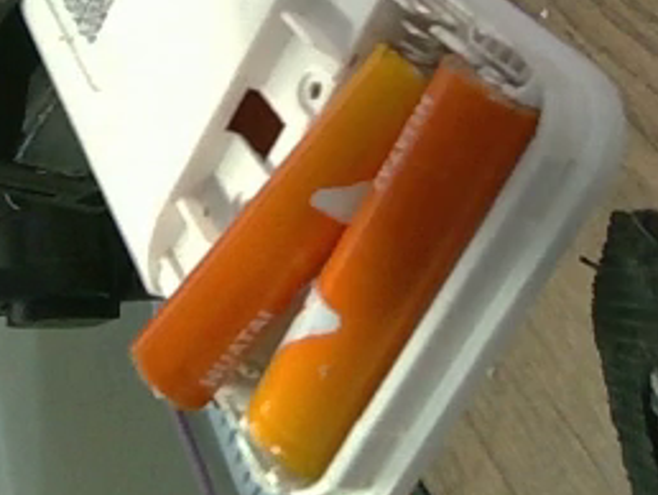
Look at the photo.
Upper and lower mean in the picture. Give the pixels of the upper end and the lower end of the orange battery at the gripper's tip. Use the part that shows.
<408, 62> and <160, 395>

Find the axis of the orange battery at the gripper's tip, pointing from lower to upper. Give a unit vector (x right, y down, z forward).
[0.61, -0.77, -0.19]

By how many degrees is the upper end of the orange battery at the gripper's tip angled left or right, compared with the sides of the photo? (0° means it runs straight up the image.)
37° right

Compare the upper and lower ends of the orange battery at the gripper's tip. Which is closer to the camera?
upper

